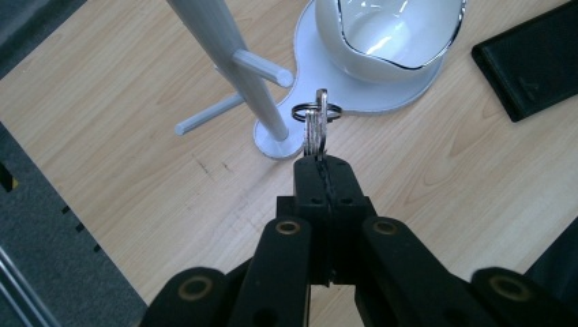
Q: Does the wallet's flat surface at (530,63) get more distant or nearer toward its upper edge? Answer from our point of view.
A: more distant
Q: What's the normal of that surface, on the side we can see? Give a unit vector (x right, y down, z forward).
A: x=-0.09, y=-0.15, z=-0.98
